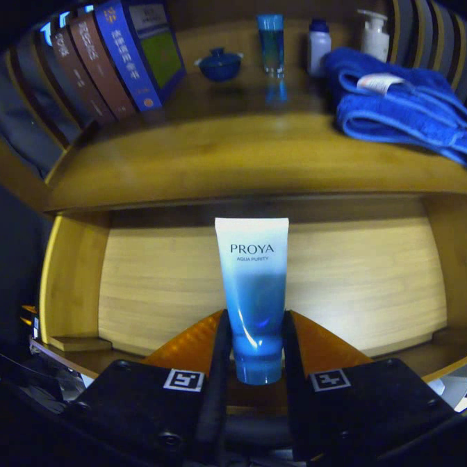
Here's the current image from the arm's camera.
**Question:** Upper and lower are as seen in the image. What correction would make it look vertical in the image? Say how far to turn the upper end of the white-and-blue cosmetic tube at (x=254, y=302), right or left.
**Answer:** turn it 2 deg right

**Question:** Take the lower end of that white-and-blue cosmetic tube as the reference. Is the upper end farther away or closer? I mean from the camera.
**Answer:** closer

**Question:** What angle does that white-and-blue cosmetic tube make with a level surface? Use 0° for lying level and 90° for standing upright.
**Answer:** 23 deg

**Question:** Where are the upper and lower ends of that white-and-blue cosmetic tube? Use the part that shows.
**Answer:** (x=252, y=217) and (x=258, y=385)

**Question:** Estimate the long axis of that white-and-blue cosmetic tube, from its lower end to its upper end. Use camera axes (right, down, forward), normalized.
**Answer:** x=-0.03, y=-1.00, z=-0.07

